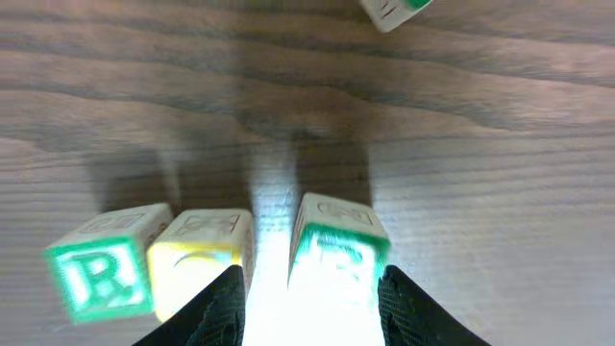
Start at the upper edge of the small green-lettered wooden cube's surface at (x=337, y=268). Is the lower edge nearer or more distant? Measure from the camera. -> more distant
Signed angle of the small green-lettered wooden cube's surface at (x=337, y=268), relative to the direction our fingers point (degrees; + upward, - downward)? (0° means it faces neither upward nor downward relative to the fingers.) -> 15
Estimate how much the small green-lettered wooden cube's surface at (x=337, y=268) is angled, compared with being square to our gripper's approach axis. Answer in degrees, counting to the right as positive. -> 0
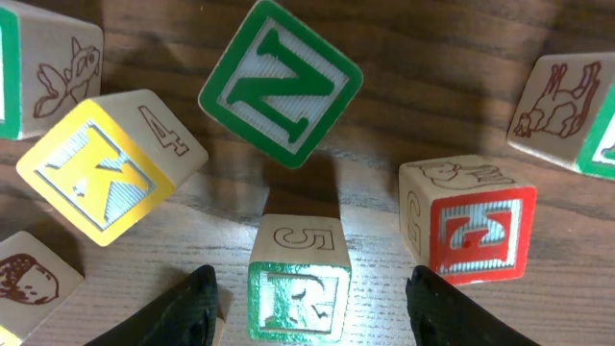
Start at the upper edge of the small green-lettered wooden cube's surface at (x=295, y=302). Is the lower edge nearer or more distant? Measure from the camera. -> more distant
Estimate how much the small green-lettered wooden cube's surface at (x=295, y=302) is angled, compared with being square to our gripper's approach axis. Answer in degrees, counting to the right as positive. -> 1
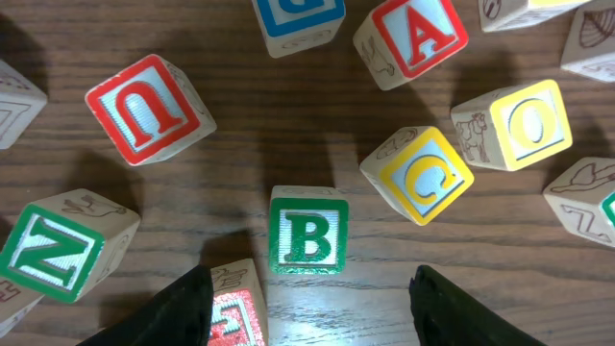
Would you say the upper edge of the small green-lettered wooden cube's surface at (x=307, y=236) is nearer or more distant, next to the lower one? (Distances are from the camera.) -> nearer
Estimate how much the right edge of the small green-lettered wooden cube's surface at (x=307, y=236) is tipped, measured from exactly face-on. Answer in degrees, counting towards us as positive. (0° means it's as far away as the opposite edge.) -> -5
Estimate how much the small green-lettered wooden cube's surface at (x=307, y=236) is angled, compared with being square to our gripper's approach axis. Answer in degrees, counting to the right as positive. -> 6
